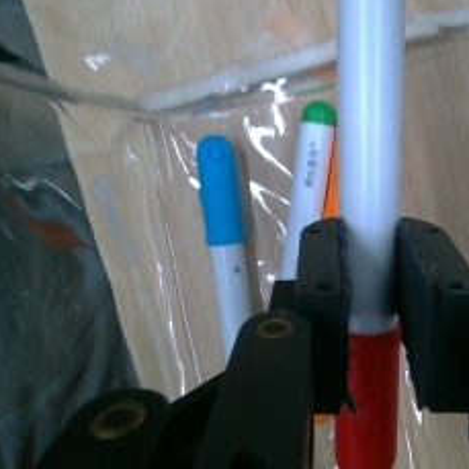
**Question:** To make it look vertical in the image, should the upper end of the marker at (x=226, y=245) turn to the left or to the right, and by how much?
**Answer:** turn it right by 7°

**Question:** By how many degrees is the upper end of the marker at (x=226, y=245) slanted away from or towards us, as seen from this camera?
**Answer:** towards by 7°

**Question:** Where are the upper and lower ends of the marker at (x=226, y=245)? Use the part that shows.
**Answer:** (x=212, y=136) and (x=240, y=355)

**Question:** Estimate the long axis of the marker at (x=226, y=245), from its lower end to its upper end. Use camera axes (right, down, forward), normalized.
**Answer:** [-0.12, -0.99, -0.09]

